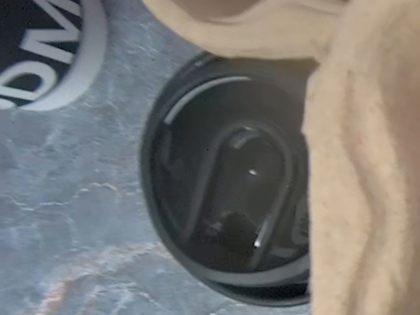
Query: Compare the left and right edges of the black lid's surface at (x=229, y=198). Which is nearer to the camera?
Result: Right.
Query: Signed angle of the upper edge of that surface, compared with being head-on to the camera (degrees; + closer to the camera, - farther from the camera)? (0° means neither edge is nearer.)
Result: -1
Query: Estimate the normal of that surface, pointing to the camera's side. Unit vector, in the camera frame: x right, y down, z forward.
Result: x=-0.60, y=-0.08, z=-0.79
